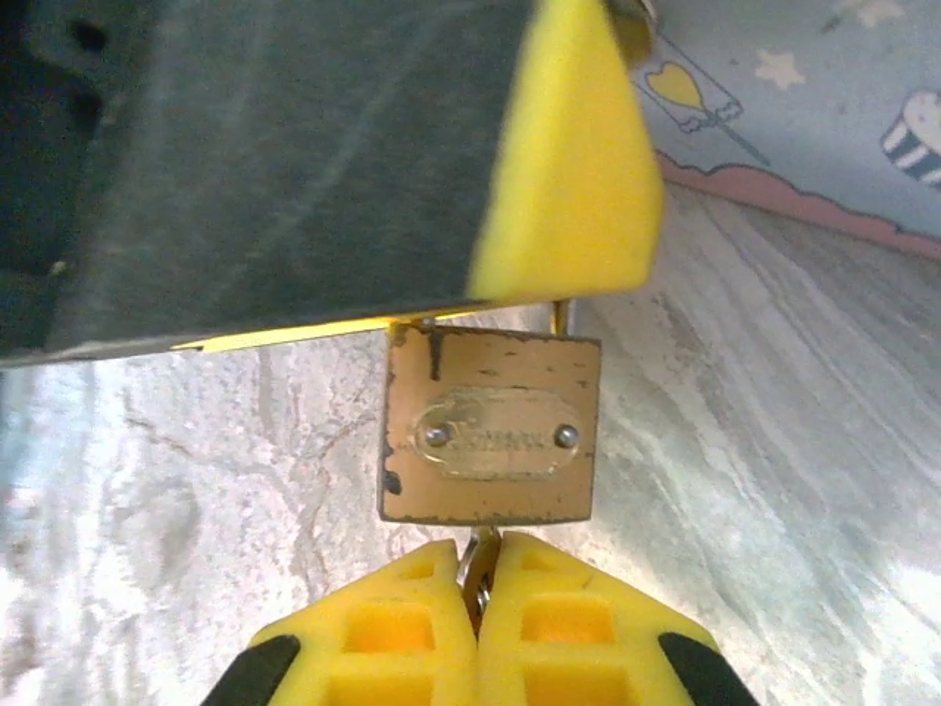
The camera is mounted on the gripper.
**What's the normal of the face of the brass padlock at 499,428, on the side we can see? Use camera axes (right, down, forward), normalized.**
(0.25, -0.02, -0.97)

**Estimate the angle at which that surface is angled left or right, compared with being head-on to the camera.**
right by 17°

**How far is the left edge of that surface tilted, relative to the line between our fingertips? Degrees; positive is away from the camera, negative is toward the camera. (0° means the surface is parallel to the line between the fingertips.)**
-15

